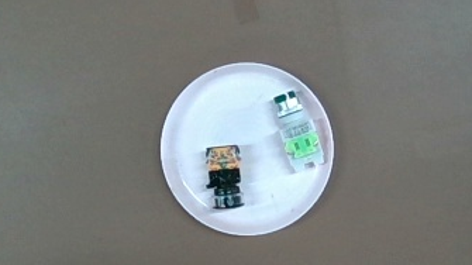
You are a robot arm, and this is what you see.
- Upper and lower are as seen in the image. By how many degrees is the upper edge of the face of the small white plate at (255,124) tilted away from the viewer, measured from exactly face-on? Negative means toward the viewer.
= 1
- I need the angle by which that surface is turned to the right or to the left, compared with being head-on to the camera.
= To the left by 1°.
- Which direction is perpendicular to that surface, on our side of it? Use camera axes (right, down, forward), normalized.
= [-0.06, 0.00, -1.00]
